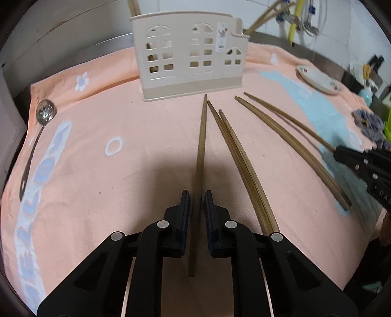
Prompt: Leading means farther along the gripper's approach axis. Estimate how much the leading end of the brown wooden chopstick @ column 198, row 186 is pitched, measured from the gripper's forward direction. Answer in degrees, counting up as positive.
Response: 37

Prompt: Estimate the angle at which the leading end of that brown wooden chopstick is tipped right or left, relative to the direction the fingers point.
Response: 6 degrees right

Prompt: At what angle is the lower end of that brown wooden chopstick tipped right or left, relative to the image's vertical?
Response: 5 degrees left

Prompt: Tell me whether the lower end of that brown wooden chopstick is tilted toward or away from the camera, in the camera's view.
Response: toward

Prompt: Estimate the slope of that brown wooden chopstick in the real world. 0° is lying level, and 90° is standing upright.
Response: 0 degrees

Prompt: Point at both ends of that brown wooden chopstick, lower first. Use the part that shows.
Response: column 190, row 277 and column 205, row 93

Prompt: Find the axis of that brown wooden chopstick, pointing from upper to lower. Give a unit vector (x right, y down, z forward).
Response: x=-0.08, y=0.79, z=-0.61

